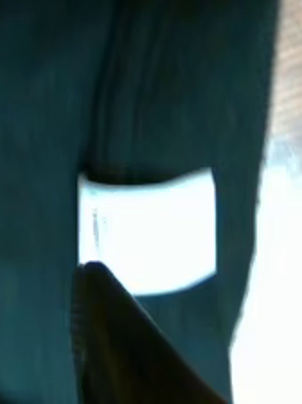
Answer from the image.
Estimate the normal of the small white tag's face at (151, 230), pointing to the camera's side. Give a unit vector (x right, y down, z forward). x=0.12, y=0.50, z=-0.86
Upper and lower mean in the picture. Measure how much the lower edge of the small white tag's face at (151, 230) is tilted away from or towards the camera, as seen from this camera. 33° away.
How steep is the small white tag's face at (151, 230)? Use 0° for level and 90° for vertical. 4°.
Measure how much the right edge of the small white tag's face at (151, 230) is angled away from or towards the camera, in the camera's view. 8° away.
